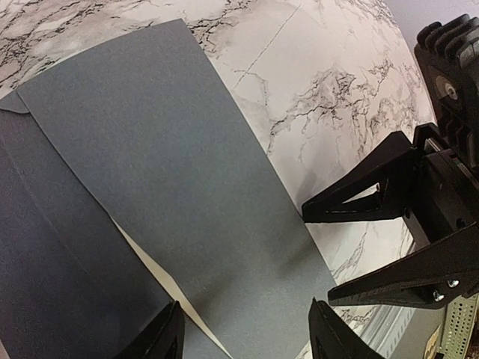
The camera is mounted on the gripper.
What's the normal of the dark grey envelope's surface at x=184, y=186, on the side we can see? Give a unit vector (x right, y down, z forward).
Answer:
[0.53, -0.10, -0.85]
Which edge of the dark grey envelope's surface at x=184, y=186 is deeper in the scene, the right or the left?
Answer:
Right
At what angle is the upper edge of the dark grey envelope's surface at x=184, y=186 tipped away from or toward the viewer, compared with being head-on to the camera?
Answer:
5° away
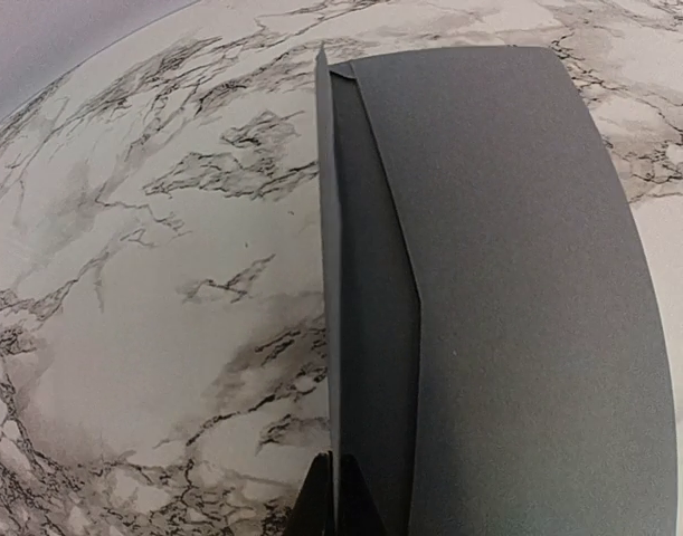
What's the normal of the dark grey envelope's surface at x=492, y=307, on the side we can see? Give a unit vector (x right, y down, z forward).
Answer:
[-0.19, -0.32, -0.93]
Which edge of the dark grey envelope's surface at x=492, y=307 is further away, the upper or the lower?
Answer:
Upper
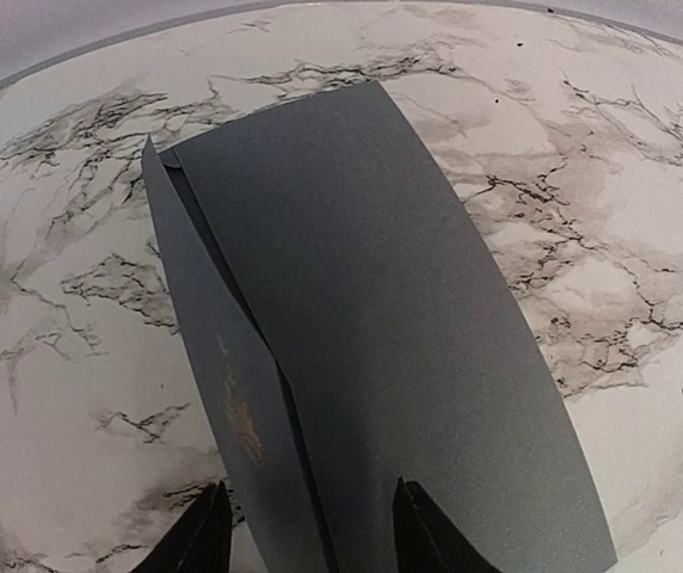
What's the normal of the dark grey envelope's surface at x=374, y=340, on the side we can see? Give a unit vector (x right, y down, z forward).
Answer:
[0.01, -0.34, -0.94]
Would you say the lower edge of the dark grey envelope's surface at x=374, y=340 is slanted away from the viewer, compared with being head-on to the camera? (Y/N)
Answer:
N
